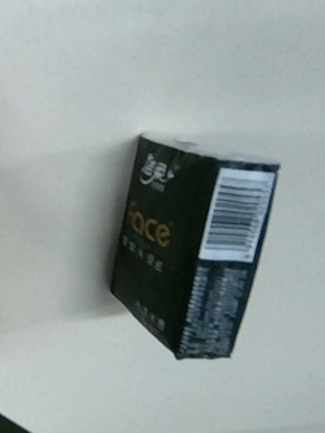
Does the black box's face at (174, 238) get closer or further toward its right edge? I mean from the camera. closer
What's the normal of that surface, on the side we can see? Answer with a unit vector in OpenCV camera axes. (-0.81, -0.05, -0.59)
